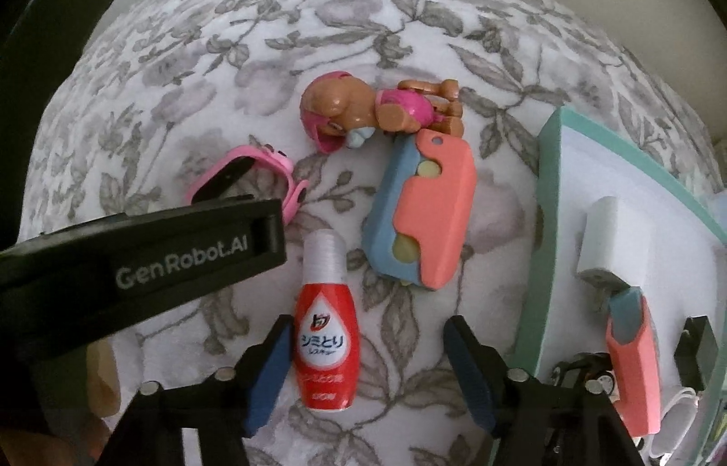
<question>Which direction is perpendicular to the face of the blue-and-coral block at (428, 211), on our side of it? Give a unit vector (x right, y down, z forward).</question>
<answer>[-0.13, -0.25, -0.96]</answer>
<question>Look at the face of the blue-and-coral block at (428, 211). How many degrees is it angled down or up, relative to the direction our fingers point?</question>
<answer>27 degrees up</answer>
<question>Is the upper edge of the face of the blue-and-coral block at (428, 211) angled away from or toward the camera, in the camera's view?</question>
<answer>Away</answer>
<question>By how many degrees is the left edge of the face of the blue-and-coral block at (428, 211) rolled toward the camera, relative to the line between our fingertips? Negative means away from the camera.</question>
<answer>-7</answer>
